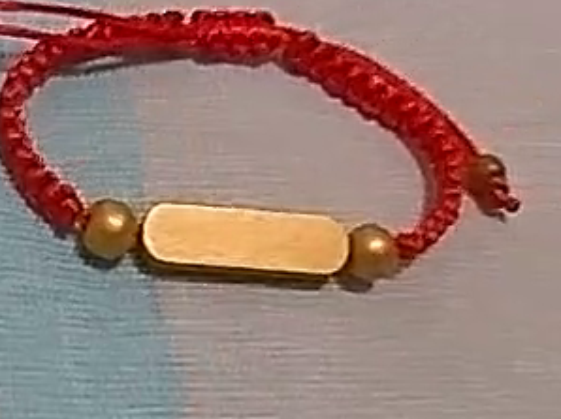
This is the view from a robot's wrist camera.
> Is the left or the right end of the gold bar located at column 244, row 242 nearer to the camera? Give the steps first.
Ends: right column 347, row 252; left column 139, row 233
Axis, left to right (right, down, forward): [0.93, 0.09, 0.36]
Result: The left end
